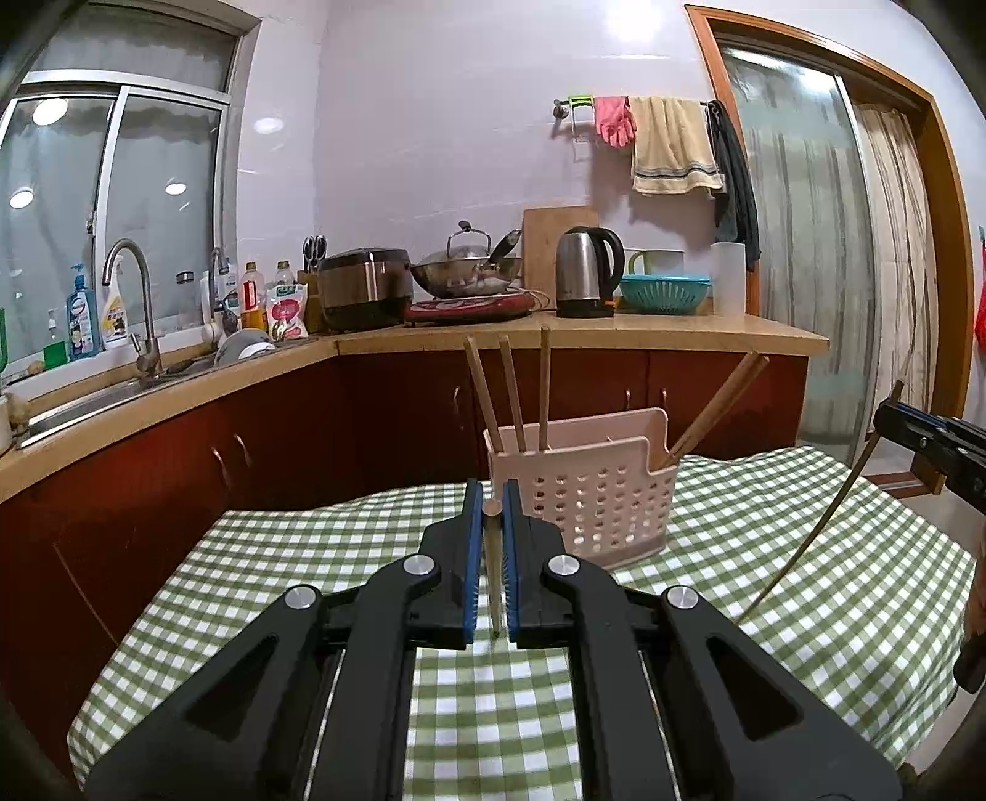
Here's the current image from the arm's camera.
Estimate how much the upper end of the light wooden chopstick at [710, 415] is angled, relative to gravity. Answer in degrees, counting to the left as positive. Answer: -34
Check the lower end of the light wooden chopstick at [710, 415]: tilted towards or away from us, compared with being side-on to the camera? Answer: away from us
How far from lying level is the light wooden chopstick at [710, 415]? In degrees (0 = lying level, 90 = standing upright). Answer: 56°
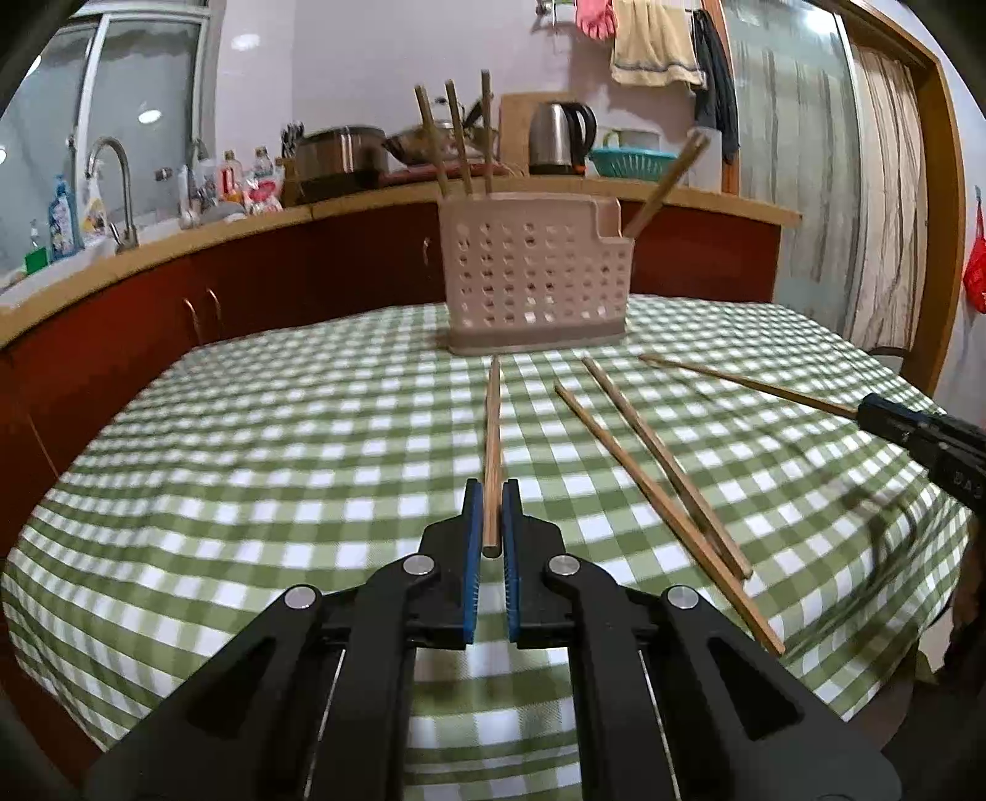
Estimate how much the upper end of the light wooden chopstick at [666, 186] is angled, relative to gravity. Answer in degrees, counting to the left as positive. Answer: -33
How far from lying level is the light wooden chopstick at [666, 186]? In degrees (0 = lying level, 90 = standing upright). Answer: 56°
